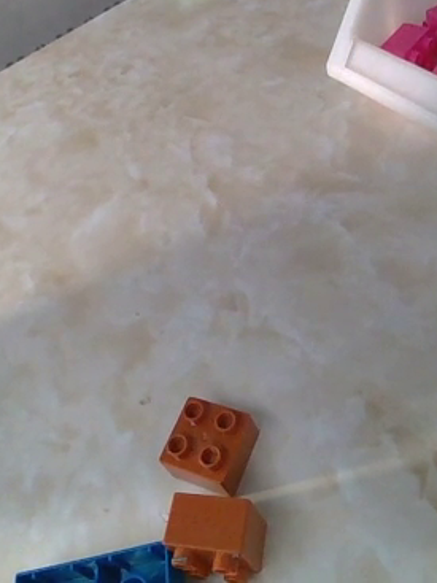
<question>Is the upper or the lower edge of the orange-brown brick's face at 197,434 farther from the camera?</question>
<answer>Upper</answer>
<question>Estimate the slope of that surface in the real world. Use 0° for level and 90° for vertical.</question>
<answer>1°</answer>
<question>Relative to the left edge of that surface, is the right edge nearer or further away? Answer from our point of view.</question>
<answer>Nearer</answer>
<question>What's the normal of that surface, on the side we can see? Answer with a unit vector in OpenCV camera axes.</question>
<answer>(-0.27, -0.55, -0.79)</answer>
